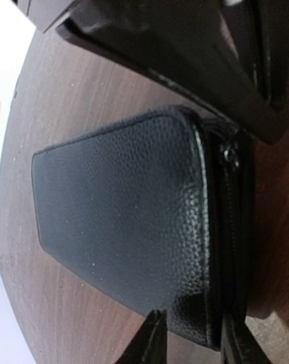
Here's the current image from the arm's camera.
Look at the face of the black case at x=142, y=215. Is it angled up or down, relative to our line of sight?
down
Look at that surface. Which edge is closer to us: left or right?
right
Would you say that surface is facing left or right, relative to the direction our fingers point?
left
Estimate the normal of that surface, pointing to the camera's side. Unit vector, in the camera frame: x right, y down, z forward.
x=-0.78, y=0.09, z=-0.62
